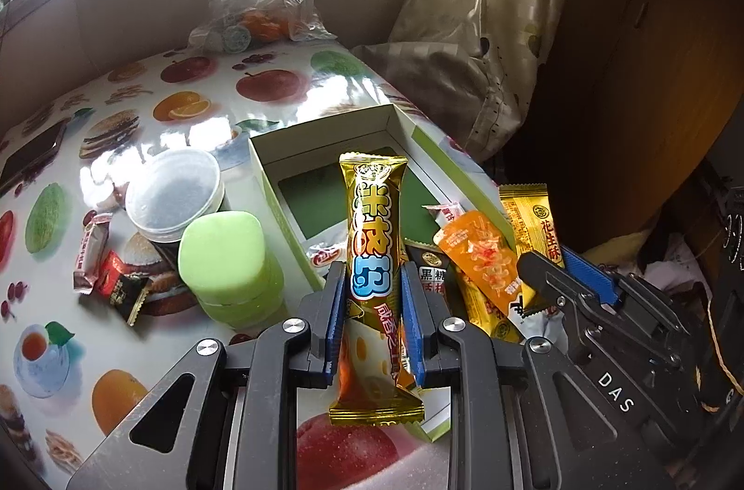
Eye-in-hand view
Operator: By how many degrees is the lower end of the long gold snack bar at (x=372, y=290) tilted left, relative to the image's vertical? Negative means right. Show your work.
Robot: Ends: lower (x=370, y=425); upper (x=374, y=152)
Result: 1
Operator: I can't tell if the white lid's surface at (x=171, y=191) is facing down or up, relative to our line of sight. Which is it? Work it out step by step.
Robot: Normal (right, down, forward): (0.20, -0.46, -0.87)
Result: Up
